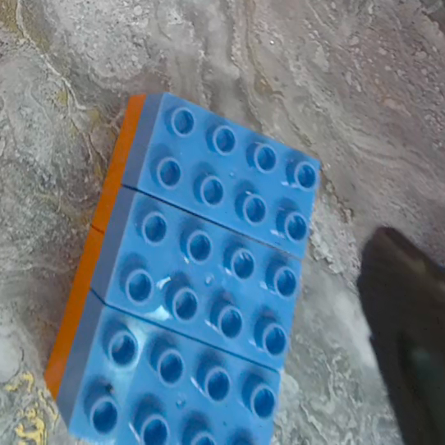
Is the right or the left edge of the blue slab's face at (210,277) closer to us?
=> left
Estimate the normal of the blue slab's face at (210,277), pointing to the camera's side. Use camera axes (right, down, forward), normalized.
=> (0.45, 0.10, -0.89)
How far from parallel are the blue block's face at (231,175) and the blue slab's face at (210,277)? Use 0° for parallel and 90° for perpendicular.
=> 0°
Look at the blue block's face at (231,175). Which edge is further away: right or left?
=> right
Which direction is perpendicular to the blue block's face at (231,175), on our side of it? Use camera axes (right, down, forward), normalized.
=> (0.46, 0.10, -0.88)
